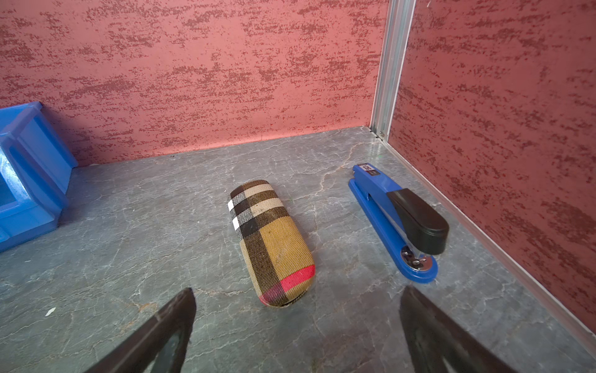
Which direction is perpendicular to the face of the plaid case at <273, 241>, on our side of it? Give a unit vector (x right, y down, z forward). [-0.23, -0.67, -0.71]
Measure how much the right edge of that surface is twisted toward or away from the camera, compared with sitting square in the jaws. Toward the camera by 14 deg
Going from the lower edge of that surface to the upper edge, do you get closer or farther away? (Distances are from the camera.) Farther away
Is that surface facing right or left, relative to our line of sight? Left
